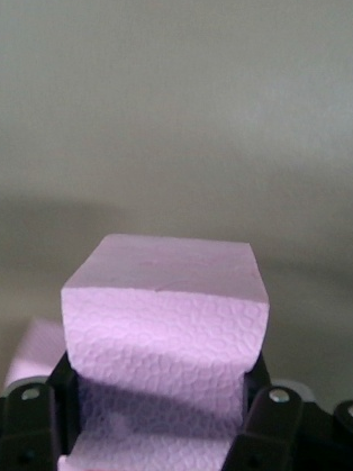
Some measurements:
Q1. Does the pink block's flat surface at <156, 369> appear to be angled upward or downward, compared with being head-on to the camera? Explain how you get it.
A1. Normal (right, down, forward): x=-0.03, y=0.31, z=-0.95
Result: Downward

